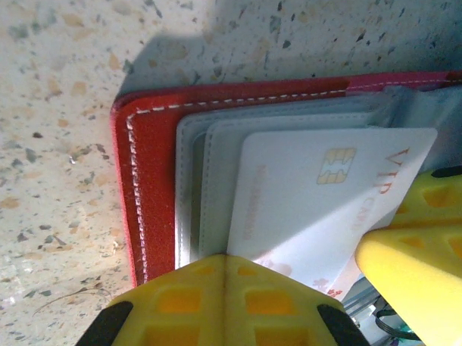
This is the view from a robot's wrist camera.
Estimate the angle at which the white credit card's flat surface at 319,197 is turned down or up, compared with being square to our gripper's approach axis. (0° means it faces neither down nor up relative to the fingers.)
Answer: 8° down
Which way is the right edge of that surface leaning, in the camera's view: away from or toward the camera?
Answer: away from the camera
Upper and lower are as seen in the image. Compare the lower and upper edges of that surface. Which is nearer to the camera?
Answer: the upper edge
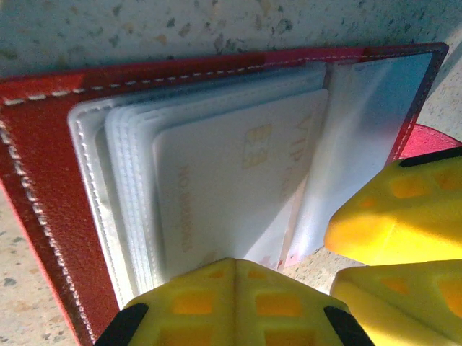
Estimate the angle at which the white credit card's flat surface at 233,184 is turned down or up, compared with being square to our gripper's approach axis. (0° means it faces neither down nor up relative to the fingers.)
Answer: 10° down
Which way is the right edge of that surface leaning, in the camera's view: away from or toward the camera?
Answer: away from the camera
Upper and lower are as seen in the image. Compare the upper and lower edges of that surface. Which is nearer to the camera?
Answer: the upper edge
